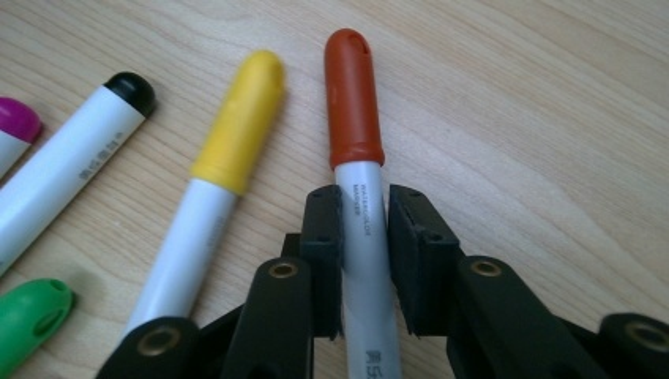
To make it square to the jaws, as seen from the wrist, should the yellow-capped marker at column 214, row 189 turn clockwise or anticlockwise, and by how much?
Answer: Turn it anticlockwise by 23°.
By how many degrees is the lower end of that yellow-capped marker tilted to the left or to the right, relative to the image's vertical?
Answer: Left by 24°.
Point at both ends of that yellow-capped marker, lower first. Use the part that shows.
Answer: column 148, row 339 and column 274, row 53
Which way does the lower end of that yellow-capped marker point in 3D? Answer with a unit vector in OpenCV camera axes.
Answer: (-0.35, 0.92, -0.16)
